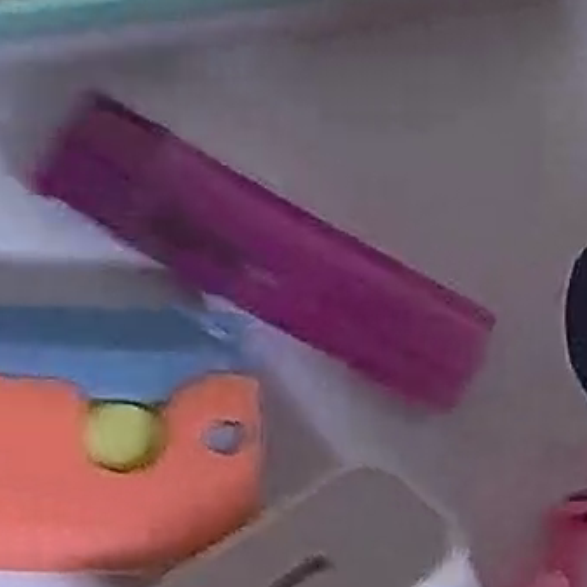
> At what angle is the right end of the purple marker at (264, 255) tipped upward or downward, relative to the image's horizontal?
30 deg down
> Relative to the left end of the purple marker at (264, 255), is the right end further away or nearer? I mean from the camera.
further away
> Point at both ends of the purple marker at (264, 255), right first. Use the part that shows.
(477, 375) and (55, 128)
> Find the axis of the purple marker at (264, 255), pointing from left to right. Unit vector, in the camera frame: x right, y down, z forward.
(0.84, 0.50, 0.20)
